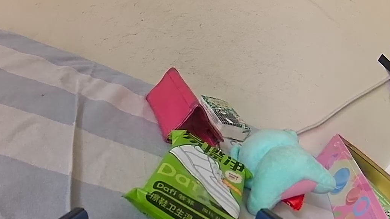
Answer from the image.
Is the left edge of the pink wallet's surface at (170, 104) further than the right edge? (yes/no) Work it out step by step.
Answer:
Normal (right, down, forward): x=-0.66, y=-0.47, z=-0.58
Result: yes
